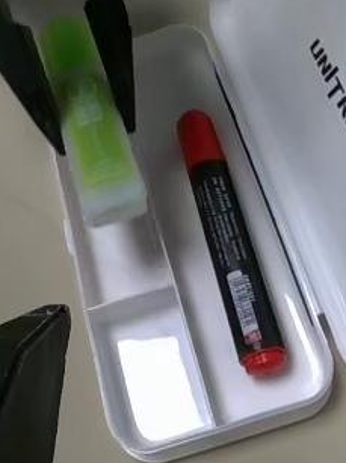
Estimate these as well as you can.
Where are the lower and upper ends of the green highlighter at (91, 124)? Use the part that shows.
(118, 221) and (60, 18)
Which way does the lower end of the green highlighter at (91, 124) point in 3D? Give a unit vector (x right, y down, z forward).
x=0.27, y=0.83, z=-0.48
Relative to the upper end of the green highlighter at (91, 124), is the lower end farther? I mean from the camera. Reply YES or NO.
NO
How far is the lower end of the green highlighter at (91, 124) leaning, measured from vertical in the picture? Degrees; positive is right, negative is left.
16
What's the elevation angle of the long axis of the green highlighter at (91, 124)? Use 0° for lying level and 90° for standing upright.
1 degree
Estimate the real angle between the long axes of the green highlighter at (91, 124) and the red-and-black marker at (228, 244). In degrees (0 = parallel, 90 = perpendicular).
4 degrees
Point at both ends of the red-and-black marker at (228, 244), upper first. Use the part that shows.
(191, 110) and (265, 376)
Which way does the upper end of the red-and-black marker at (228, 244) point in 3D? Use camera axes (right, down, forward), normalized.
x=-0.20, y=-0.84, z=0.50
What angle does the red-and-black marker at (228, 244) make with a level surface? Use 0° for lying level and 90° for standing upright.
0 degrees
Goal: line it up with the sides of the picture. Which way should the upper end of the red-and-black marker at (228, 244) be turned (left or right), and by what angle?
turn it right by 16 degrees
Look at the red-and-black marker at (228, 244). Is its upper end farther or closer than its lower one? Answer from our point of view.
farther
